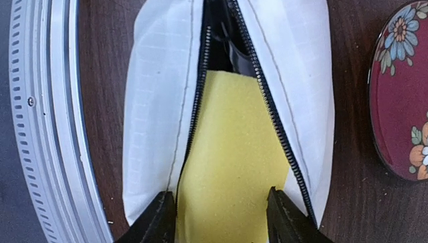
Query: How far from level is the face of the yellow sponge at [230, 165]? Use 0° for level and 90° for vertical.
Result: 10°
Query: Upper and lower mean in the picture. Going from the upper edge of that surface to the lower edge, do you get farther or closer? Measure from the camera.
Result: Farther
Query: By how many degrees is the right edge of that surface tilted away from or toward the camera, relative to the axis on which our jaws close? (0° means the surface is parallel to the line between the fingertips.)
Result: 3° away from the camera
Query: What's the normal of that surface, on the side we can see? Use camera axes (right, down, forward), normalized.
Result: [0.03, 0.24, -0.97]
